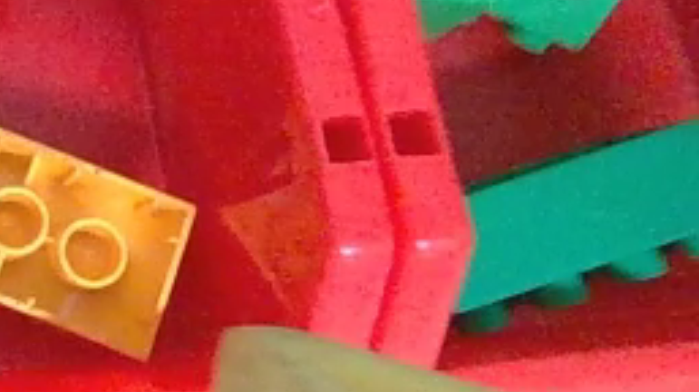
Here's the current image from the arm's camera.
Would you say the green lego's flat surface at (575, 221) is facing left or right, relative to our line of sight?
Right.
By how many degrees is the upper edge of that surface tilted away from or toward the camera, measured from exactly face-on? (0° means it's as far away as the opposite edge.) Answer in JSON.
{"direction": "away", "degrees": 10}
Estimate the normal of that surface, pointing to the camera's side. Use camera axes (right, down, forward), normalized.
x=0.40, y=-0.15, z=-0.90
